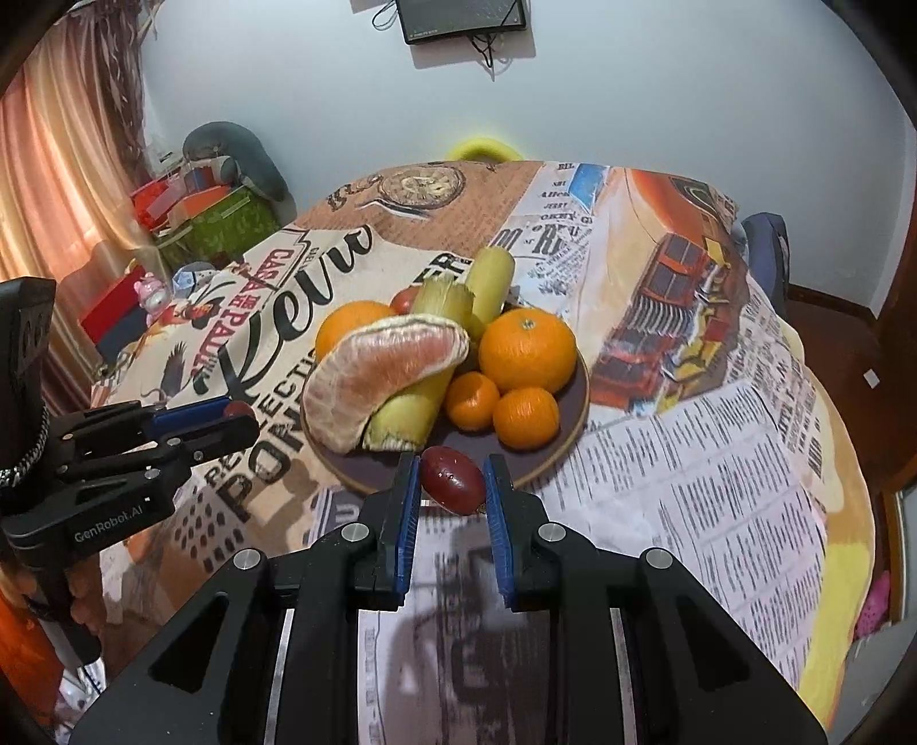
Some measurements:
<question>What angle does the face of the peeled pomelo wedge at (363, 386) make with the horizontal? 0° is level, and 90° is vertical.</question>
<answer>56 deg.</answer>
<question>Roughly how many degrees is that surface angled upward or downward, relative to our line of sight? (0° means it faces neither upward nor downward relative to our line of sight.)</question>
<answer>17 deg down.</answer>
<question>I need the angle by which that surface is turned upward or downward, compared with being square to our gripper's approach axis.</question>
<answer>0 deg.</answer>
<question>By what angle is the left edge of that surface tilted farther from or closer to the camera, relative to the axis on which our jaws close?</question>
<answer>4 deg farther.</answer>
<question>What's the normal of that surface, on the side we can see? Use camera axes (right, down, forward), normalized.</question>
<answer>[-0.04, 0.23, -0.97]</answer>
